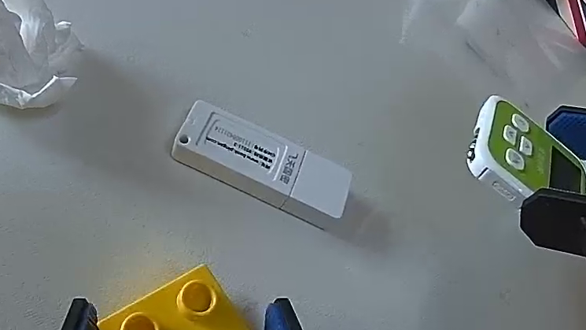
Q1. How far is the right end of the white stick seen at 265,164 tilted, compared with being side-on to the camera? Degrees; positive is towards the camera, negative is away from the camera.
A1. -4

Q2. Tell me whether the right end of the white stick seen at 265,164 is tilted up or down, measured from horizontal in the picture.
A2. down

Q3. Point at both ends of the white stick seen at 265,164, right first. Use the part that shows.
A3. 349,208 and 181,123

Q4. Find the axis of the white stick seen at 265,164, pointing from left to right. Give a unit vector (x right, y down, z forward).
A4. [0.89, 0.45, 0.11]

